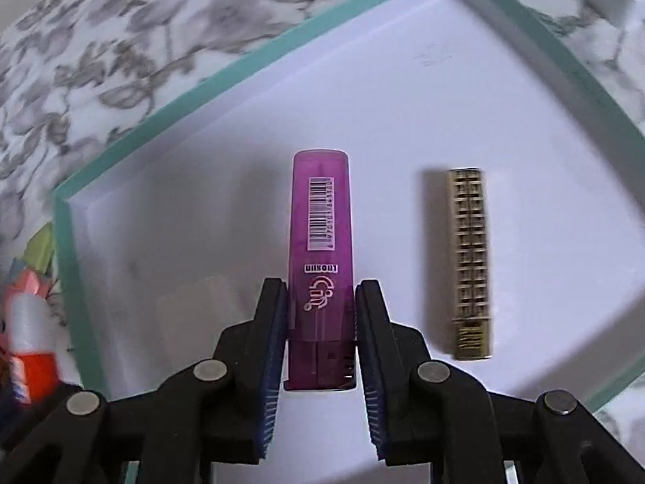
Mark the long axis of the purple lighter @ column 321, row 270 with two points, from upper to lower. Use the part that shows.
column 320, row 150 and column 321, row 390
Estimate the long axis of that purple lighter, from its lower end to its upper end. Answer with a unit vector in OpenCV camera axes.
x=-0.01, y=-0.95, z=0.32
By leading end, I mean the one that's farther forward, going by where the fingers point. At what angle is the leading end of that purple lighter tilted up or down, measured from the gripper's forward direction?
48° up.
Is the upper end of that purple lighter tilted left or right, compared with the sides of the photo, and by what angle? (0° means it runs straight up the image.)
0°.
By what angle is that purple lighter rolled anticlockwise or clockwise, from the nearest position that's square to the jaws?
0°.
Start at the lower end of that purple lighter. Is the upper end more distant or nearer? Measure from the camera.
More distant.
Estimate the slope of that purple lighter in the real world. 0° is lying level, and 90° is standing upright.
4°.
